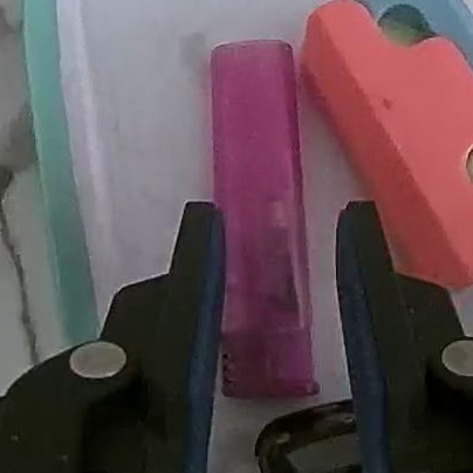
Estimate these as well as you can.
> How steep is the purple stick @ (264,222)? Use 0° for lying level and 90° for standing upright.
0°
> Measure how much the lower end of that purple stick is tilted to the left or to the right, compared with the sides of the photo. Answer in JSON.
{"direction": "right", "degrees": 6}
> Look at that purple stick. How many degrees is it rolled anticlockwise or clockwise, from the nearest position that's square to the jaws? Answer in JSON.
{"direction": "anticlockwise", "degrees": 7}
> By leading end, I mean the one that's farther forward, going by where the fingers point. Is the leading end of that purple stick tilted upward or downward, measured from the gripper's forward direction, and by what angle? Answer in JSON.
{"direction": "up", "degrees": 51}
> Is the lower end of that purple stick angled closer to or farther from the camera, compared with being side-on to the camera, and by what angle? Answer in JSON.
{"direction": "closer", "degrees": 10}
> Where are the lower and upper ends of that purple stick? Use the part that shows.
(282,402) and (247,40)
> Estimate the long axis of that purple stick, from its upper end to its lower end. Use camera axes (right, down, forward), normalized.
x=0.08, y=0.99, z=-0.14
